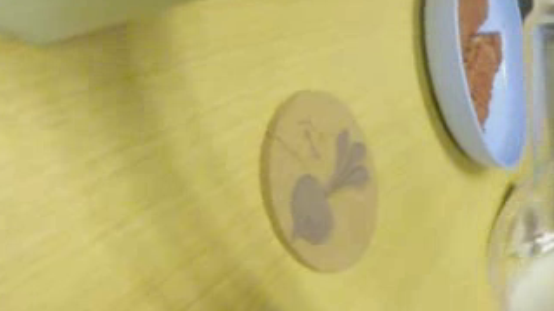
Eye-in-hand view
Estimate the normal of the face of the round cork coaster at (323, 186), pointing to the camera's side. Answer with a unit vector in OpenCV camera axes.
(0.79, -0.14, -0.59)
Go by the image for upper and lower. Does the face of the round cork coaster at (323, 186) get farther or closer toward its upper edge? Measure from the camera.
farther
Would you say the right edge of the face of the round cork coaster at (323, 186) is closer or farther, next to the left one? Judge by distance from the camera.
farther
